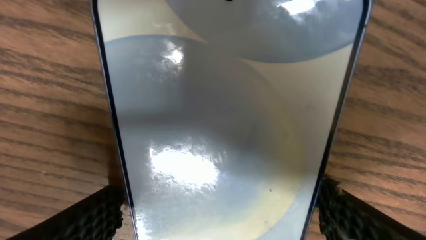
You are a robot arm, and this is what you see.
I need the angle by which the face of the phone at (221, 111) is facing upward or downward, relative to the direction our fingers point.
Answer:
Upward by 2°
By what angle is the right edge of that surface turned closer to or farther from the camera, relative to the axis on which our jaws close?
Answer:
0°
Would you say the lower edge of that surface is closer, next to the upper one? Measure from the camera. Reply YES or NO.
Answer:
NO
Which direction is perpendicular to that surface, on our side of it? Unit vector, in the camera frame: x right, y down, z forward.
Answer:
[-0.01, 0.40, -0.92]
